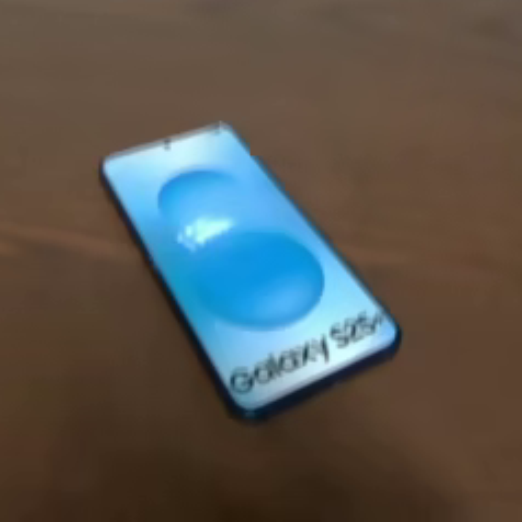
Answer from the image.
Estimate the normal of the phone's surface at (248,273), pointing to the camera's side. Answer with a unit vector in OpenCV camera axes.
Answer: [0.05, -0.68, -0.73]
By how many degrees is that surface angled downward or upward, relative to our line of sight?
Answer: 42° up
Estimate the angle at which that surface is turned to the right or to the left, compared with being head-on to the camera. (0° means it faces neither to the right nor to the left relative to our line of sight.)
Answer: 3° right
